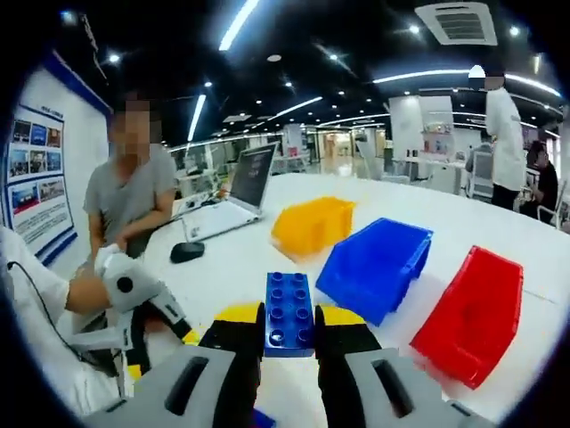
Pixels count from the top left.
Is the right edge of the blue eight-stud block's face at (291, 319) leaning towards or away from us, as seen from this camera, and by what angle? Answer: 6° away from us.
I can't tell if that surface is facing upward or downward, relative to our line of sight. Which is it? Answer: Upward.
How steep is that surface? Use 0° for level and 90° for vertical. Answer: 16°.
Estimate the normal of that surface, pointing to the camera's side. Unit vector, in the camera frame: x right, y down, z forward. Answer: [0.07, -0.86, -0.50]
